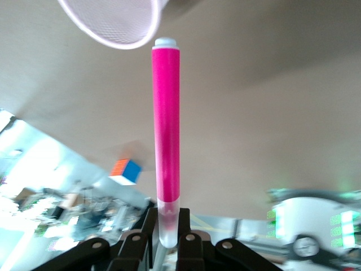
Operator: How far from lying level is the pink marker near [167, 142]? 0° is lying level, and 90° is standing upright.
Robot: 29 degrees
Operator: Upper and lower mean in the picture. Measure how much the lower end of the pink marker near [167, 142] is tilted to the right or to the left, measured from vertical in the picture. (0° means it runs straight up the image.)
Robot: 1 degree right
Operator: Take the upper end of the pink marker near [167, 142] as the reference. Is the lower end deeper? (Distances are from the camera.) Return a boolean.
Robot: true
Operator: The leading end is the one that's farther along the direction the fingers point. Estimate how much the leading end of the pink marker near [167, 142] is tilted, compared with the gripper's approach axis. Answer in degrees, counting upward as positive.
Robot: -68
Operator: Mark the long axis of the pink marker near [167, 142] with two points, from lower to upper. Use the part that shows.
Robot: [169, 247] and [165, 38]
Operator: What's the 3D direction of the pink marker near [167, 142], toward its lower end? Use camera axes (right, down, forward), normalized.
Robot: [-0.01, 0.89, 0.45]
